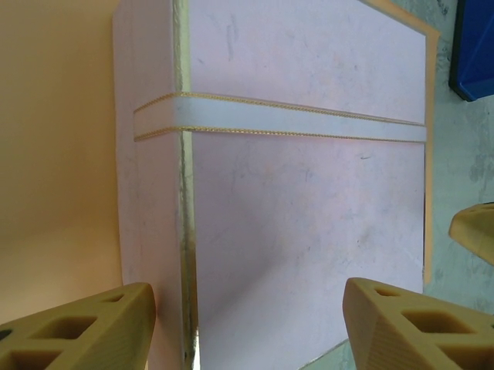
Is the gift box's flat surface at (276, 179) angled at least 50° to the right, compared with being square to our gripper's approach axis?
No
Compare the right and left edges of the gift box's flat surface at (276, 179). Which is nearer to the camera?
Left
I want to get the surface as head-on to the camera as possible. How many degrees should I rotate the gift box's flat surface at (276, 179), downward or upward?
Turn it up by 2°
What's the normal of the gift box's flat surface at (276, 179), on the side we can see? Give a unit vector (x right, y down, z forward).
[0.60, 0.04, -0.80]
